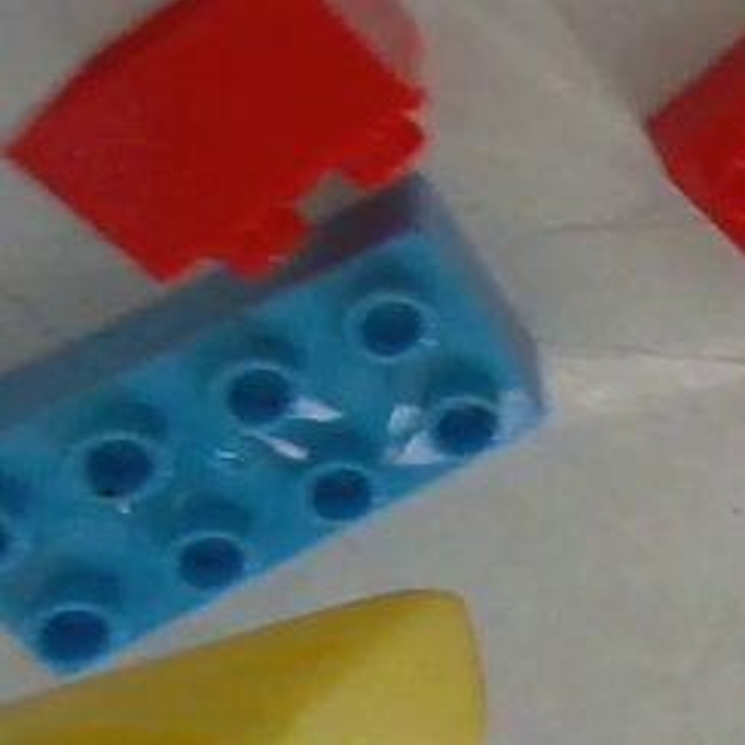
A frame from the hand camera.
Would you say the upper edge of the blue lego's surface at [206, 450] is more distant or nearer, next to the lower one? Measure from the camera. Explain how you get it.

Normal (right, down, forward): [-0.05, 0.41, -0.91]
Result: nearer

